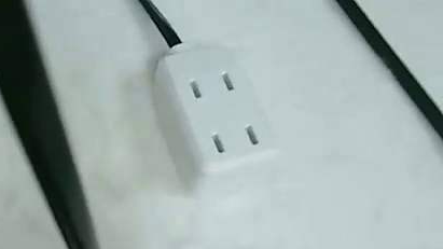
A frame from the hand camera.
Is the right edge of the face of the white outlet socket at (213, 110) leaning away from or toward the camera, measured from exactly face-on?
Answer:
Away.
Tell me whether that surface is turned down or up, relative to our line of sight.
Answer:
Up.
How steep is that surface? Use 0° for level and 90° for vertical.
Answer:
2 deg.
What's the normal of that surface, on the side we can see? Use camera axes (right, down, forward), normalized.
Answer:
[0.29, -0.50, -0.81]
